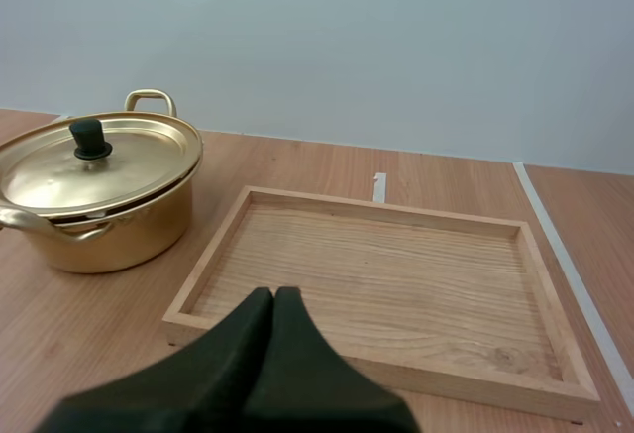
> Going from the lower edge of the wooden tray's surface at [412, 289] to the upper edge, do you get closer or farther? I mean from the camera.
farther
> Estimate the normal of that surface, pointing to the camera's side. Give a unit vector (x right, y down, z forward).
[0.01, -0.78, -0.63]
